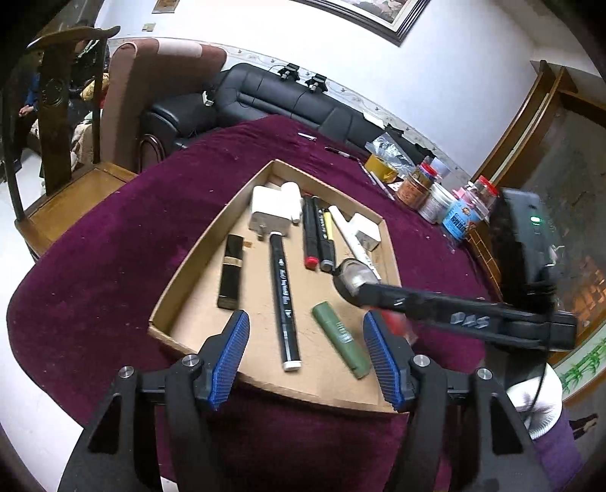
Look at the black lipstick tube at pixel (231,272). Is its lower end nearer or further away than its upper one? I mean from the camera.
Nearer.
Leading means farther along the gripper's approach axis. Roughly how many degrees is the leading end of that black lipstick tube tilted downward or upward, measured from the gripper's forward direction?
34° up.
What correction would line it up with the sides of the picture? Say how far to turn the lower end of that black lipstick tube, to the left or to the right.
Turn it 6° right.
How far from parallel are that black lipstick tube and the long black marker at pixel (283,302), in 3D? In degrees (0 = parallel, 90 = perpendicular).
4°.
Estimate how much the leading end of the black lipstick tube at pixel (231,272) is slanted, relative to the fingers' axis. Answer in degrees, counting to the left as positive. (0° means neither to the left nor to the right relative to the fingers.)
7
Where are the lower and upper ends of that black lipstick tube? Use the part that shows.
(228,310) and (236,234)
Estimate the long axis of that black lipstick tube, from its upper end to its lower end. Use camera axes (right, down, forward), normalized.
x=0.10, y=0.73, z=-0.68
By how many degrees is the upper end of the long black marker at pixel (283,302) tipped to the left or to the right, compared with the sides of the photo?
7° left.
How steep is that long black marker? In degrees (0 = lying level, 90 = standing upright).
2°.
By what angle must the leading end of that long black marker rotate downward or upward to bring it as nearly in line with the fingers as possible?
Turn it 36° down.
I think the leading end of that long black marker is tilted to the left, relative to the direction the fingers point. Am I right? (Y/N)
Y
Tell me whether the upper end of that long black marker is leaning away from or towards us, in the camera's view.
Away.
